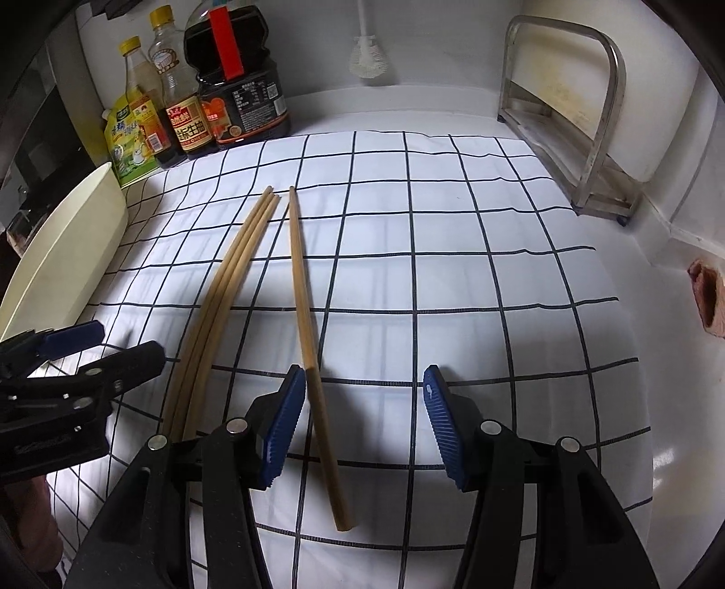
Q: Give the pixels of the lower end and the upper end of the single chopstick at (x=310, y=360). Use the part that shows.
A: (x=343, y=531) and (x=293, y=186)
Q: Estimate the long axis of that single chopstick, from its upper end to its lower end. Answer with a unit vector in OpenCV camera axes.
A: x=0.21, y=0.80, z=-0.57
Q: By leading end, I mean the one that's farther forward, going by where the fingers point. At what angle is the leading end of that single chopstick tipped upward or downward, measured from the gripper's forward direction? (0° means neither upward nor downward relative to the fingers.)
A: Up by 43°.
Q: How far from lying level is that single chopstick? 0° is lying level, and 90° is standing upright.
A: 1°.
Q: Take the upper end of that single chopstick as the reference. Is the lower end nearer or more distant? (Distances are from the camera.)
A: Nearer.
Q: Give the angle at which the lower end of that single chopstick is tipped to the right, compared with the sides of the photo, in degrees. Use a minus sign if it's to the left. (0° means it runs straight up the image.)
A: 8
